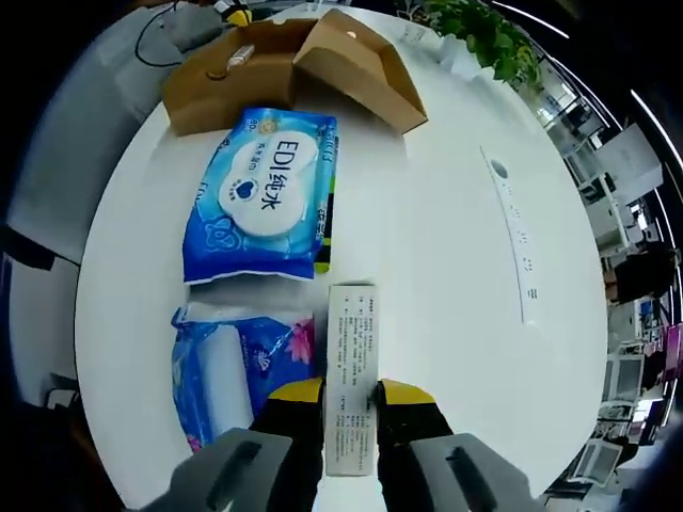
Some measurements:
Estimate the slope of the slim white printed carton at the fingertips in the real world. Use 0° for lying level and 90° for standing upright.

17 degrees

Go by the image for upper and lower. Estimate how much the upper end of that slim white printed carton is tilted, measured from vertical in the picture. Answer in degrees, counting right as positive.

3

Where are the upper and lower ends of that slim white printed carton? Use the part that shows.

<356, 281> and <346, 477>

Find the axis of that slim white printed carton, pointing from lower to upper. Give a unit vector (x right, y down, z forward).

x=0.07, y=-0.80, z=0.59

